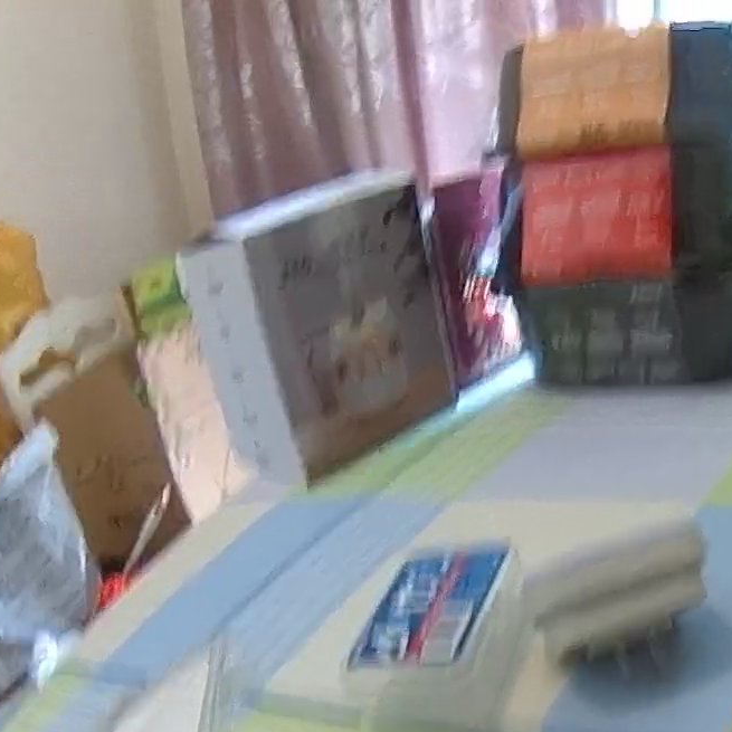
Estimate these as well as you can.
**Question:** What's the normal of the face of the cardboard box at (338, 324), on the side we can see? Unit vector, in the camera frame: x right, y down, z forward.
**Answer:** (0.50, 0.08, -0.86)

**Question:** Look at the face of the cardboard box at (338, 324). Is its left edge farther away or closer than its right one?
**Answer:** closer

